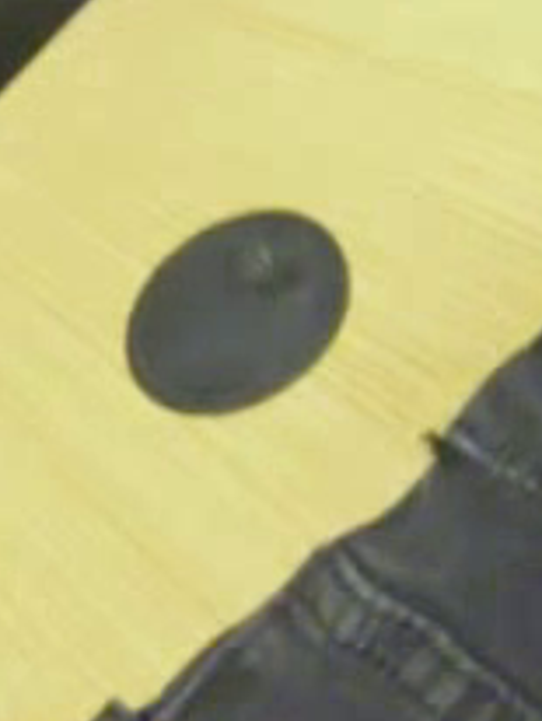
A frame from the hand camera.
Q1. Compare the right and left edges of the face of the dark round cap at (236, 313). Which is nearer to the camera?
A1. right

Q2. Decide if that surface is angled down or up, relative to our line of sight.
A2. up

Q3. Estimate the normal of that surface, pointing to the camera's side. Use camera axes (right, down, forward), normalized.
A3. (-0.45, -0.52, -0.72)

